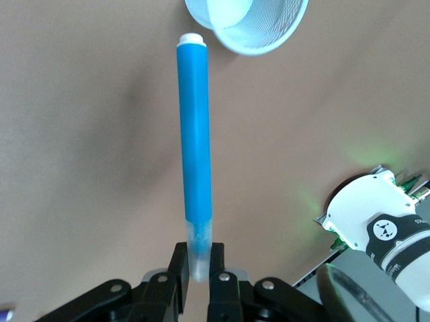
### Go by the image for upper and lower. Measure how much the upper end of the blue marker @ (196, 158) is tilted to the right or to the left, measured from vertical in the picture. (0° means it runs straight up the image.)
Left by 1 degree

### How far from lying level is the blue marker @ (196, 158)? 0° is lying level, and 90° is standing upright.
21 degrees

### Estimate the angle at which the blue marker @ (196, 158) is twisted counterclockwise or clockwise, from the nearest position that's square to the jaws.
0 degrees

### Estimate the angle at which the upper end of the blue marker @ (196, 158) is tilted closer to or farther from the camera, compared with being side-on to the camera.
Closer by 16 degrees

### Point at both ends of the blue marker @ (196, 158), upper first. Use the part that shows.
(193, 33) and (199, 281)

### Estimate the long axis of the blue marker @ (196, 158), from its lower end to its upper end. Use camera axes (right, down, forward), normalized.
x=-0.01, y=-0.97, z=-0.24

